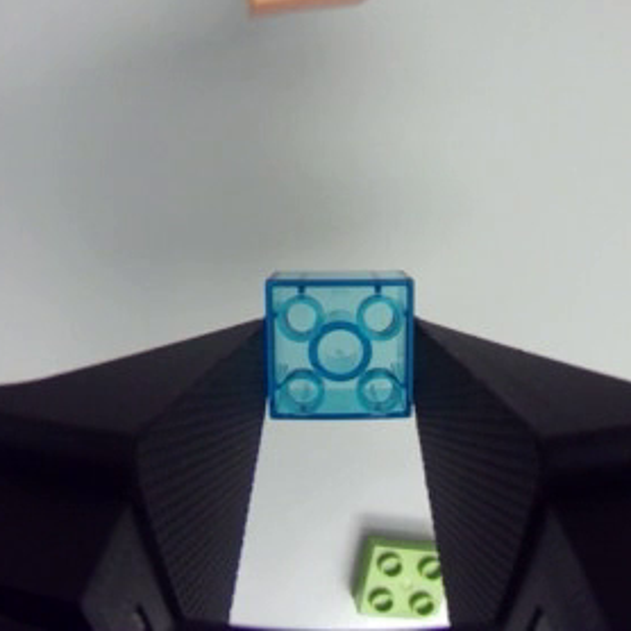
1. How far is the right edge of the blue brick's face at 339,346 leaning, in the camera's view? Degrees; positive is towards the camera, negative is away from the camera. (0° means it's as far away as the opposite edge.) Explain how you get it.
Normal (right, down, forward): (-0.05, 0.11, -0.99)
Result: 0
